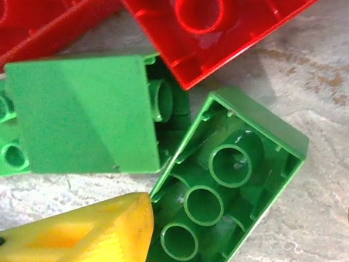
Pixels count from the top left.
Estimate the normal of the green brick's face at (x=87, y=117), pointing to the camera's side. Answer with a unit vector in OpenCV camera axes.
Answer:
[-0.31, 0.35, -0.88]
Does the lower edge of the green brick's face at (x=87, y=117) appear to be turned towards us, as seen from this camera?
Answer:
No.
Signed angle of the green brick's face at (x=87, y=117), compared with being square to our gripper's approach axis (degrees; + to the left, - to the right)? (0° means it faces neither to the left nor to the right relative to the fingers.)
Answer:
5
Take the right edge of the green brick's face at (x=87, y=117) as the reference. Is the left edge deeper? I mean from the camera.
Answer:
Yes.
